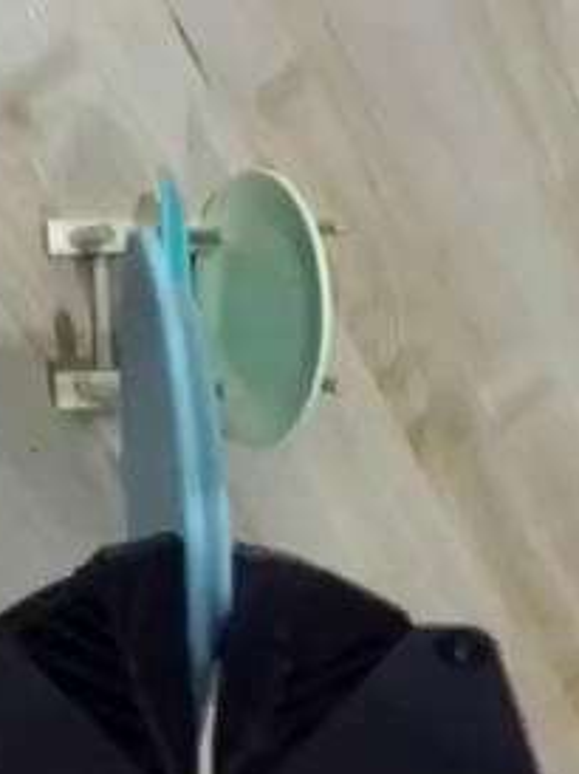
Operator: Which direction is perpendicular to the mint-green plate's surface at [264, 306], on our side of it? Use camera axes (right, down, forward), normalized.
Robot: x=-0.86, y=0.06, z=-0.51
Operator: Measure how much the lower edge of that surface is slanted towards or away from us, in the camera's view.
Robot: 2 degrees away from us
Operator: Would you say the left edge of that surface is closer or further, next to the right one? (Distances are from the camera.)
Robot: further
